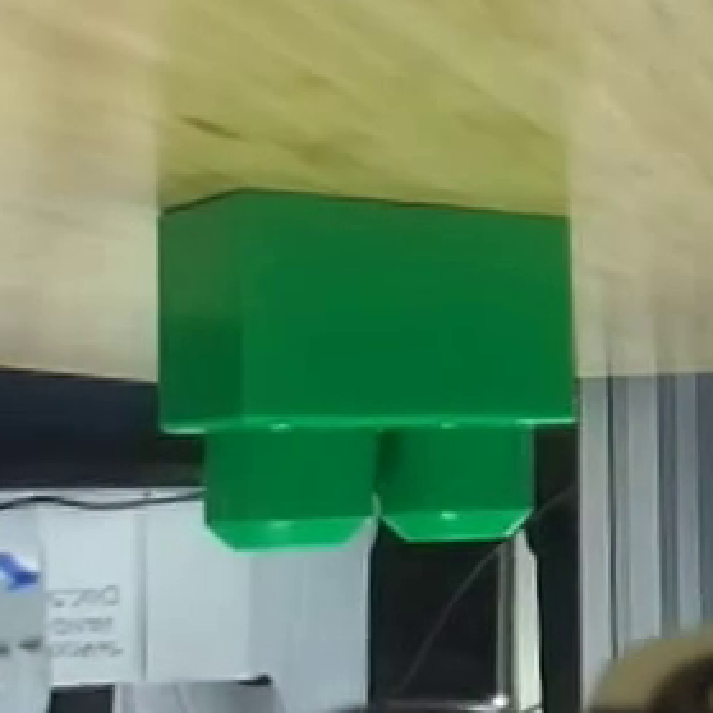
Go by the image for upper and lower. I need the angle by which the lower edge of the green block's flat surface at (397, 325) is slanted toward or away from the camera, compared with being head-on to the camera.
3 degrees toward
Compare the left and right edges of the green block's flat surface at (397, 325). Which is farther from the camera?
right
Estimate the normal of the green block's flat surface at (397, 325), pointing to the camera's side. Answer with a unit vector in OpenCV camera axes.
[0.45, -0.03, -0.89]
